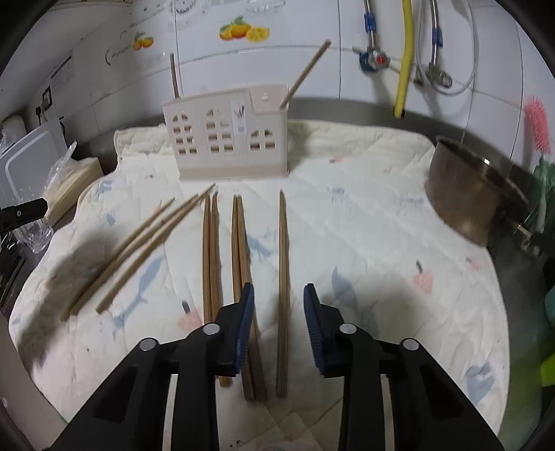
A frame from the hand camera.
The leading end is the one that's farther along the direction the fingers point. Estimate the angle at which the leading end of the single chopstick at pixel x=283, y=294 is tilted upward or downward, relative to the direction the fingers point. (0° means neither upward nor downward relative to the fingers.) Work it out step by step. Ends: upper x=283, y=189; lower x=282, y=397
Axis, lower to upper (right, down, forward): x=0.02, y=-0.64, z=0.77
Fingers: x=-0.01, y=-0.21, z=0.98
Result: Up by 28°.
